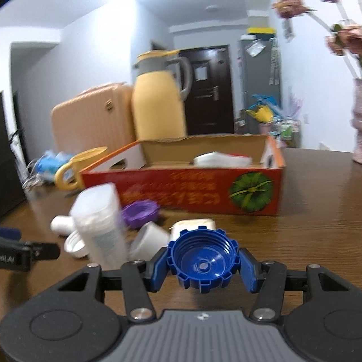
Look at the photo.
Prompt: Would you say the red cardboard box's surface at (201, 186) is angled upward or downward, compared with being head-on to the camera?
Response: down

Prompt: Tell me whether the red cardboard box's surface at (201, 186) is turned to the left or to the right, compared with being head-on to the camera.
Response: left

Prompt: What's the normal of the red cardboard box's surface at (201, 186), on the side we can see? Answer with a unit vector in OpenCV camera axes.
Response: x=-0.30, y=0.44, z=-0.85

